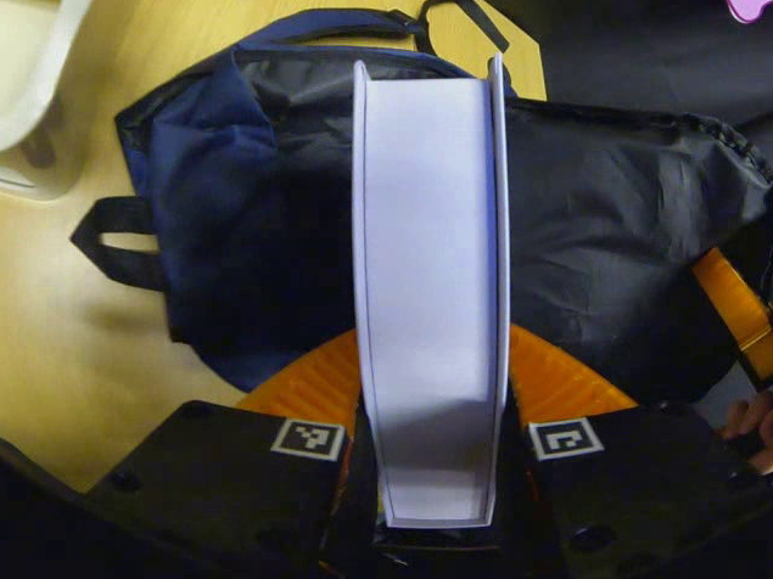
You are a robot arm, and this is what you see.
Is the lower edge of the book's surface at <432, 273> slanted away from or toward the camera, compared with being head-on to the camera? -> away
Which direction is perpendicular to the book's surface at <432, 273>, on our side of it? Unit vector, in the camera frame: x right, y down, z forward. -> [-0.11, 0.20, -0.97]
